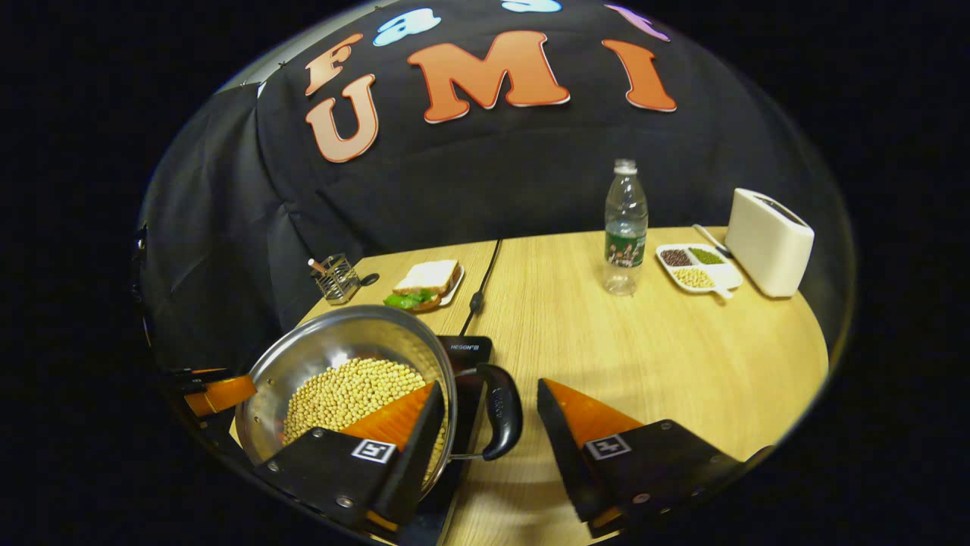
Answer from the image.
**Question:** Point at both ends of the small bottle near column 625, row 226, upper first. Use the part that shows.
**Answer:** column 624, row 159 and column 617, row 294

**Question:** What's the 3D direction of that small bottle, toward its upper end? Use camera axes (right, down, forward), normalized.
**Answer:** x=-0.13, y=-0.89, z=-0.43

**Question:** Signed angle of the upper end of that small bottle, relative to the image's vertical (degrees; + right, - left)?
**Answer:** 3

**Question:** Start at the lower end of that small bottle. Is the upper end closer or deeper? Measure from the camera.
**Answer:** Closer

